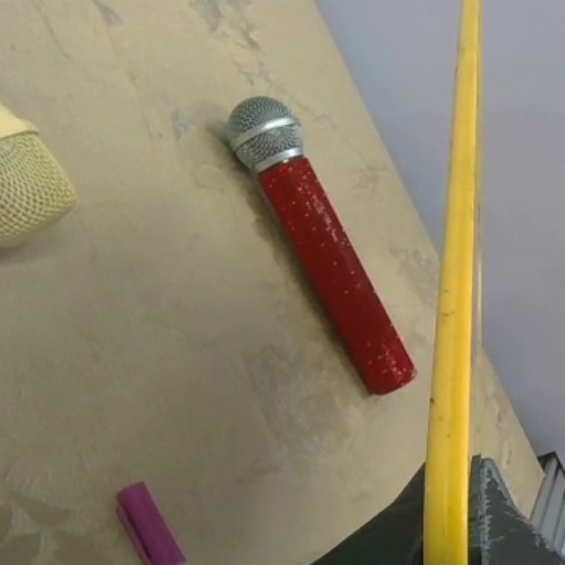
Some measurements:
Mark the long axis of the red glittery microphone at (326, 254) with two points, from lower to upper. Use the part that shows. (398, 388) and (244, 101)
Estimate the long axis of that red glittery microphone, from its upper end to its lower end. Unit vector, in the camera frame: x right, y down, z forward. (0.46, 0.89, -0.01)
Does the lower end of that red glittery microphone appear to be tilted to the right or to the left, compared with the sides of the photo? Right.
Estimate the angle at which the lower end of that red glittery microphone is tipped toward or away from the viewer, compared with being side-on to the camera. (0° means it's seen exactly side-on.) Toward by 1°.
